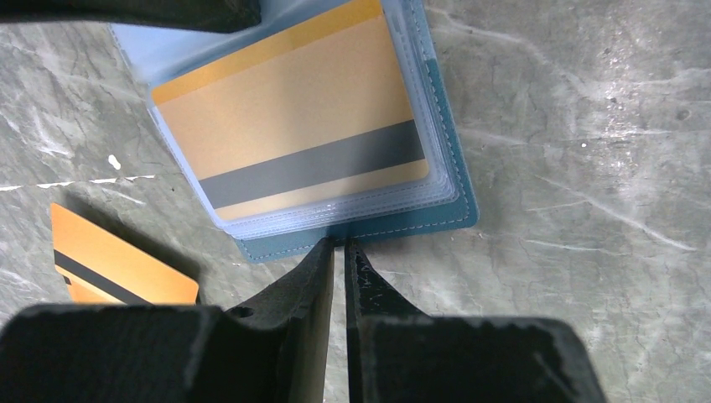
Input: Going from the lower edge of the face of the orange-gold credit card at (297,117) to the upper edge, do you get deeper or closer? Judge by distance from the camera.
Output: closer
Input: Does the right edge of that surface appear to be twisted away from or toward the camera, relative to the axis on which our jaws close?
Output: toward the camera
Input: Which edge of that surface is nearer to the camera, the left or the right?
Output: the right edge
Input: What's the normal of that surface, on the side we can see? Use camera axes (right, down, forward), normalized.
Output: [-0.18, 0.46, -0.87]
